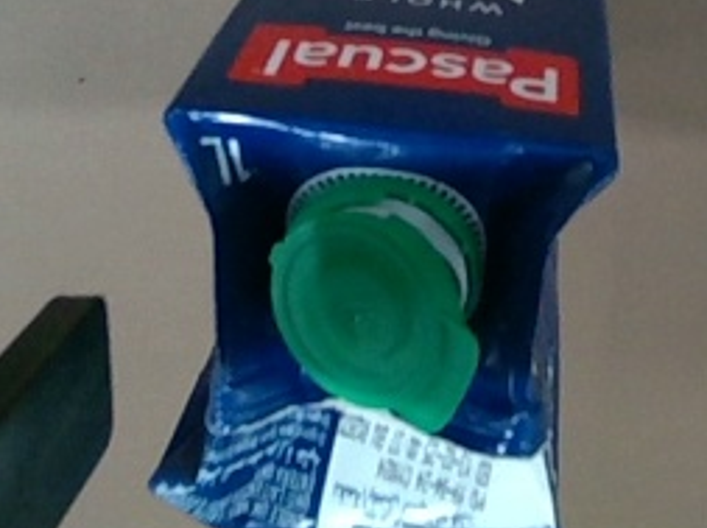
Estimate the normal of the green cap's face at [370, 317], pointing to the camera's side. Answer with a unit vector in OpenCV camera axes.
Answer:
(-0.23, 0.47, -0.85)
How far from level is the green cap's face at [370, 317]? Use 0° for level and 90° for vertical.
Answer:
7 degrees.
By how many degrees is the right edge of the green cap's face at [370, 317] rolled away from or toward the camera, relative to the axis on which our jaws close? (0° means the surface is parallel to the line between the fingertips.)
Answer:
7 degrees toward.
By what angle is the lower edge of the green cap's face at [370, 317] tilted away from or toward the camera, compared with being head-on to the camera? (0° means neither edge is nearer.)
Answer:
31 degrees away.
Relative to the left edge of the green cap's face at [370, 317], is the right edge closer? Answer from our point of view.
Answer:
Yes.
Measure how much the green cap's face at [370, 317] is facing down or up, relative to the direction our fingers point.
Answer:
7 degrees down.
